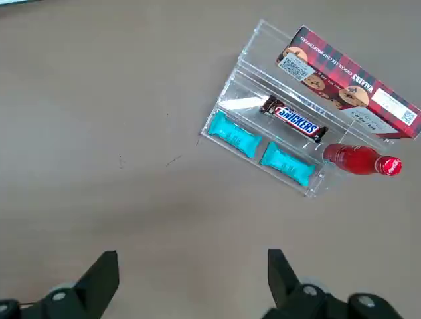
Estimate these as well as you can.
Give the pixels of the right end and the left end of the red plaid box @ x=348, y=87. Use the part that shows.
x=415, y=137 and x=288, y=43

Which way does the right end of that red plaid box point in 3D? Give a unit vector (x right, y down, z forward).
[0.82, 0.58, 0.03]

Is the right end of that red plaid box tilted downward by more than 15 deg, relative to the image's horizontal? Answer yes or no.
yes

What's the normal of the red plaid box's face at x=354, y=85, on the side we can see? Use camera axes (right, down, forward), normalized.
[-0.02, 0.07, -1.00]

